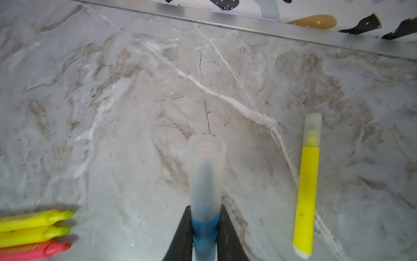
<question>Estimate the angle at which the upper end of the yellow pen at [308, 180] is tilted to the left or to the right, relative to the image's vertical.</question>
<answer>to the right by 5°</answer>
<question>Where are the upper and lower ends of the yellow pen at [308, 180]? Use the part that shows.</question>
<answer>[314, 113] and [301, 257]</answer>
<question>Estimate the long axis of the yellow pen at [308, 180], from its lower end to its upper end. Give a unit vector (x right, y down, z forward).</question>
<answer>x=0.23, y=-0.95, z=0.20</answer>
